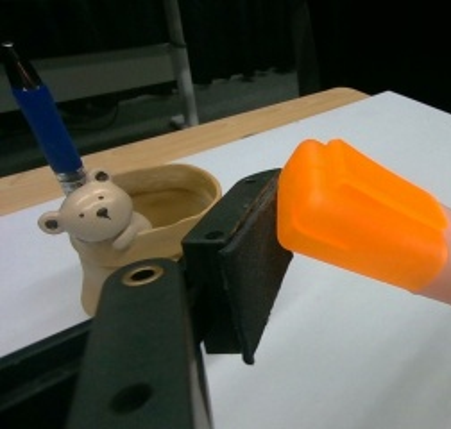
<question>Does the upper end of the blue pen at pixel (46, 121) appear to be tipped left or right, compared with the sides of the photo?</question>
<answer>Left.</answer>
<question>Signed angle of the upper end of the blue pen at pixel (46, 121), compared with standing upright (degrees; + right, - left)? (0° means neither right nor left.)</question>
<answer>-1</answer>
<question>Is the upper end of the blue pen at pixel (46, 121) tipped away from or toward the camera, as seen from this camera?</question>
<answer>Toward.</answer>
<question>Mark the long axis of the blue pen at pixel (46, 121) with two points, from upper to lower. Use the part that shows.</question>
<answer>(9, 42) and (76, 191)</answer>
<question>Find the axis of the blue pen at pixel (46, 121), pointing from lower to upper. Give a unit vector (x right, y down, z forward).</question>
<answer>x=-0.13, y=-0.80, z=-0.58</answer>
